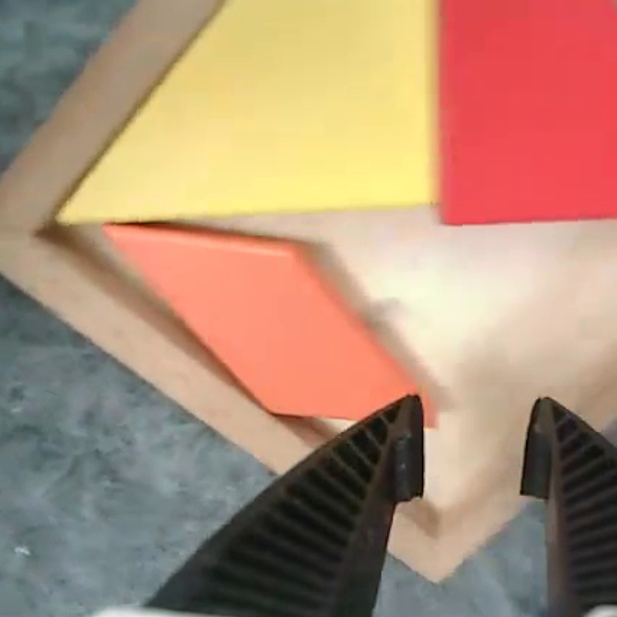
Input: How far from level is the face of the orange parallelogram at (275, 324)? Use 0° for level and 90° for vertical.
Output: 5 deg
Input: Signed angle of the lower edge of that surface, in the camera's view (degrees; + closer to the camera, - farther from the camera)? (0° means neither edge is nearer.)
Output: -23
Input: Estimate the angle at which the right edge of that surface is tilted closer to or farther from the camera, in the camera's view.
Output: closer by 15 deg
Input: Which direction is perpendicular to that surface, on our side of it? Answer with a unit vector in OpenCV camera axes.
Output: [-0.20, 0.36, -0.91]
